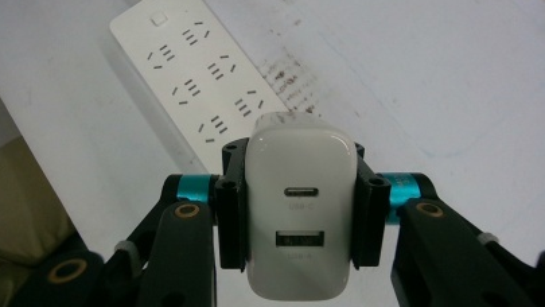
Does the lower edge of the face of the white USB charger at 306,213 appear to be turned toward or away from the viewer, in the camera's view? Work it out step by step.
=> Normal (right, down, forward): (0.04, 0.23, -0.97)
Result: Away from the viewer
